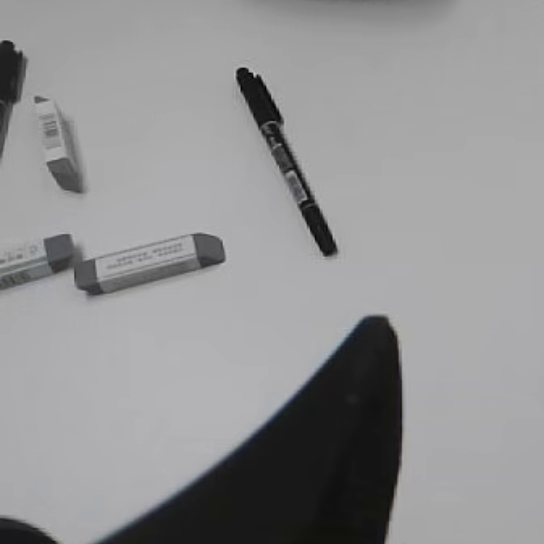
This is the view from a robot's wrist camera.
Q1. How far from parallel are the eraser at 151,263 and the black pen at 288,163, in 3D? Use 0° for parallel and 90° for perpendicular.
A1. 85 degrees

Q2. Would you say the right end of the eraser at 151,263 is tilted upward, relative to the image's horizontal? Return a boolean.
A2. True

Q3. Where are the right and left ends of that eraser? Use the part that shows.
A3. 222,244 and 76,284

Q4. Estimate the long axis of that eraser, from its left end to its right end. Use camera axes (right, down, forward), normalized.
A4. [0.96, -0.28, -0.02]

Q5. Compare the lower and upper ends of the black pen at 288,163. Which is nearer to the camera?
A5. Lower

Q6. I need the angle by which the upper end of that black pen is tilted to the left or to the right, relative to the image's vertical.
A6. 24 degrees left

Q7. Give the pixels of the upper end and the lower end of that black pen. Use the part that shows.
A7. 244,66 and 329,255

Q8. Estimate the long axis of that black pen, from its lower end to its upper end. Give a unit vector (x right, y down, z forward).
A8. [-0.30, -0.77, 0.57]

